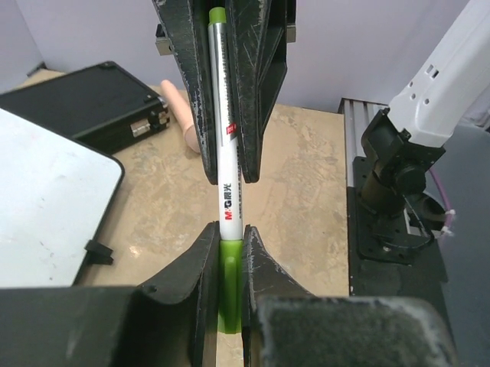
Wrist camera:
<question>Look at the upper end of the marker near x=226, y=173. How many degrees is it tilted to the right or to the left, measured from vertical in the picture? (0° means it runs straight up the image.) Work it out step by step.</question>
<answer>Ends: upper x=217, y=7; lower x=235, y=332
Result: To the left by 3 deg.</answer>
